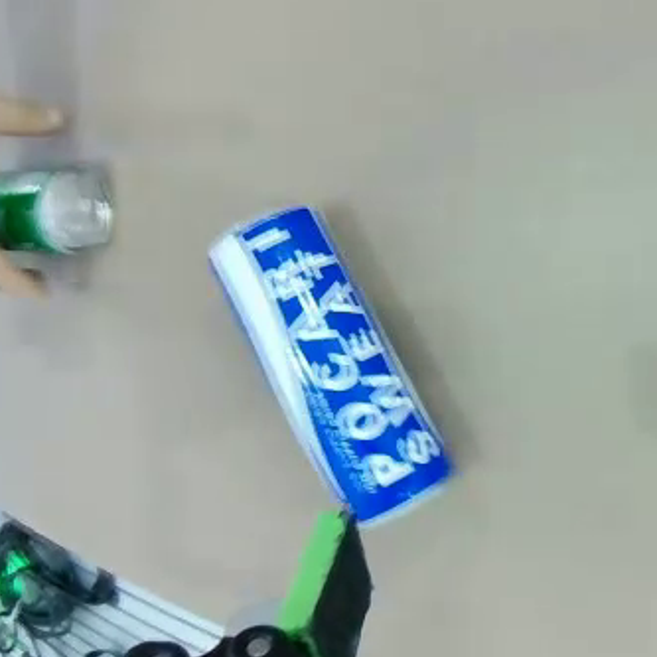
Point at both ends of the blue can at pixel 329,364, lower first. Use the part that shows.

407,508 and 258,216

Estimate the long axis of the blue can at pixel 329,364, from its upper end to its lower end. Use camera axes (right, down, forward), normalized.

x=0.45, y=0.89, z=-0.12

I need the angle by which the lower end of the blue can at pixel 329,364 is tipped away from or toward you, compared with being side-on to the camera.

toward by 4°

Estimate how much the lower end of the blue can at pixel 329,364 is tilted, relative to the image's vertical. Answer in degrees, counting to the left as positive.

-27

